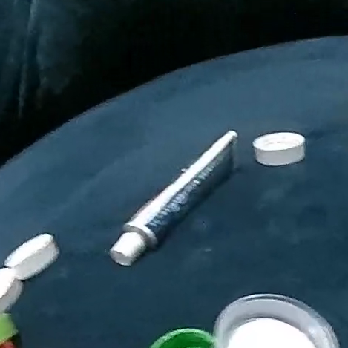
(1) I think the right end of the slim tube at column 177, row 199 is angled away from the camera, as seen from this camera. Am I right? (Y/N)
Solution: Y
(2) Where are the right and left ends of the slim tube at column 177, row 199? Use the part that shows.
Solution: column 243, row 139 and column 116, row 263
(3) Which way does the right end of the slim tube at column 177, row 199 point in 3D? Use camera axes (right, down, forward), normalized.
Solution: (0.59, -0.57, 0.57)
